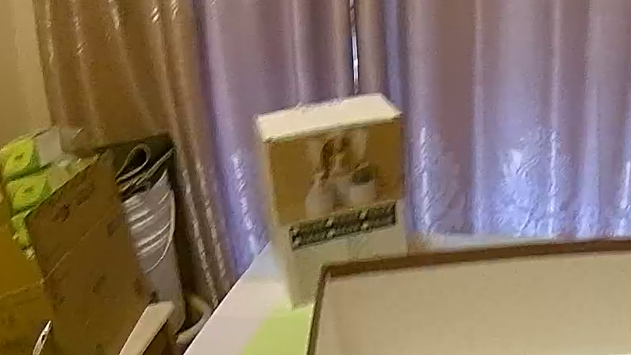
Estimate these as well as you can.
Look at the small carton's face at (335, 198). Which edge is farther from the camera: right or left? Right.
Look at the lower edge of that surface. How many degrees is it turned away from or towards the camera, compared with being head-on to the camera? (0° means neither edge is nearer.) Away by 19 deg.
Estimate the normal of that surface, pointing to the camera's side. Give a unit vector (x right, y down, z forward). x=0.19, y=0.28, z=-0.94
